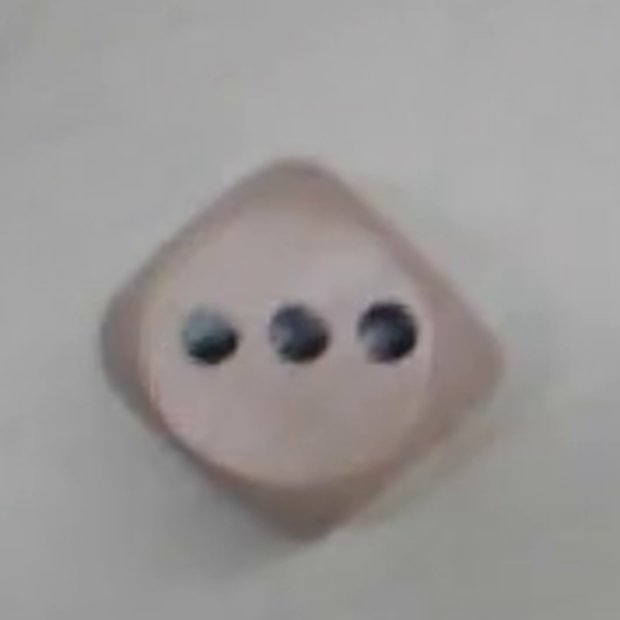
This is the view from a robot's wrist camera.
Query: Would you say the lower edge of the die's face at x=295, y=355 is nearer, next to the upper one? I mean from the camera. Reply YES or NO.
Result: YES
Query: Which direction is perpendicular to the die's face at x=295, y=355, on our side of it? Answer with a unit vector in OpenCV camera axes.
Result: (-0.13, -0.21, -0.97)
